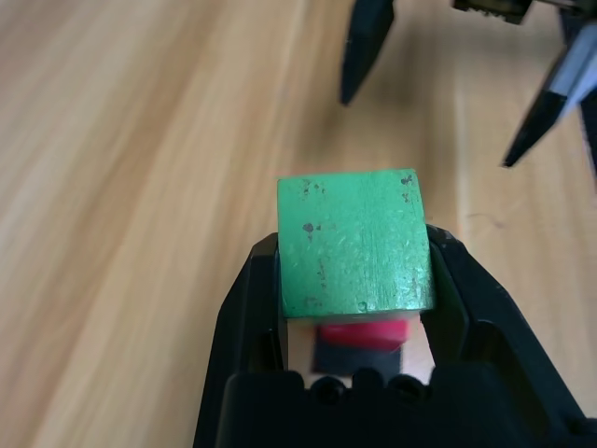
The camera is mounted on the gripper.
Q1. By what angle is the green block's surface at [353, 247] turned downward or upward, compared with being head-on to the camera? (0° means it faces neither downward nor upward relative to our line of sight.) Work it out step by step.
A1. Normal (right, down, forward): x=-0.08, y=-0.28, z=-0.96
Result: 12° up

